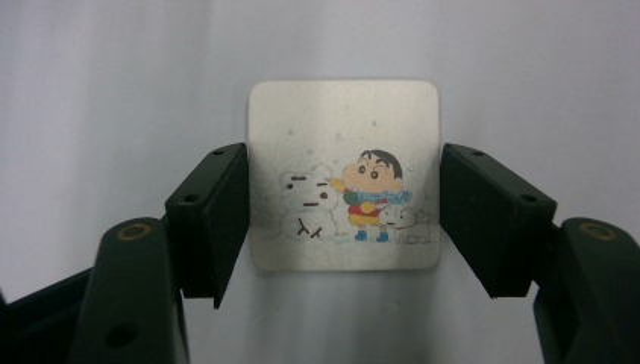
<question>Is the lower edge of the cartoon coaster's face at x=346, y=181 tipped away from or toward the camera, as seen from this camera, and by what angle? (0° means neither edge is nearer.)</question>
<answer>1 degree away from the camera</answer>
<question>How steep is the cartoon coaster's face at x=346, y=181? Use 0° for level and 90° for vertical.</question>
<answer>1 degree</answer>
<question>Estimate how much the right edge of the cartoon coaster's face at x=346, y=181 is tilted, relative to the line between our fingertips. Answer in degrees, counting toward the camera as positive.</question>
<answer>0</answer>
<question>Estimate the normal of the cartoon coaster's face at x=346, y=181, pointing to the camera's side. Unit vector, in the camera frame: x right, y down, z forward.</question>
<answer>x=0.00, y=0.02, z=-1.00</answer>
